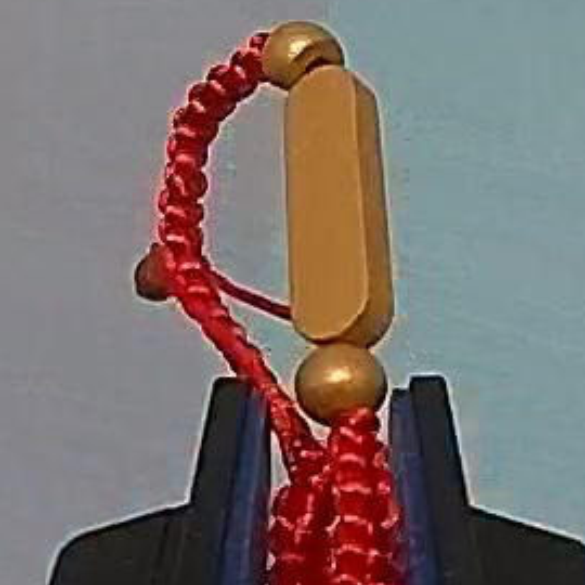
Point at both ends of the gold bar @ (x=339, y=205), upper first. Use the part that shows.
(x=330, y=64) and (x=347, y=347)
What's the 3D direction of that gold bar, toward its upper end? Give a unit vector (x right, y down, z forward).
[-0.03, -0.86, 0.51]
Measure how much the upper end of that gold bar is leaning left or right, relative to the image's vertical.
3° left.
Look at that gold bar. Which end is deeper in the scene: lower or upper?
Upper.
